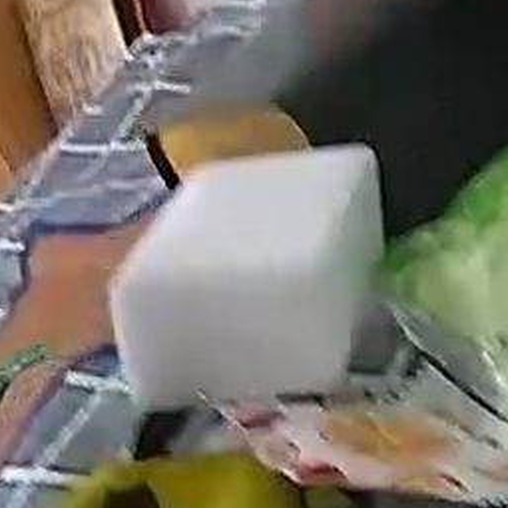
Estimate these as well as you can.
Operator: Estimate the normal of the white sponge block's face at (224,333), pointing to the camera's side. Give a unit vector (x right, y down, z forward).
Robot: (-0.32, 0.18, -0.93)
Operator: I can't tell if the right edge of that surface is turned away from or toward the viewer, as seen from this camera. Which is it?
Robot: toward
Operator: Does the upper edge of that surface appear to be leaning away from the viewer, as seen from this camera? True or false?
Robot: false
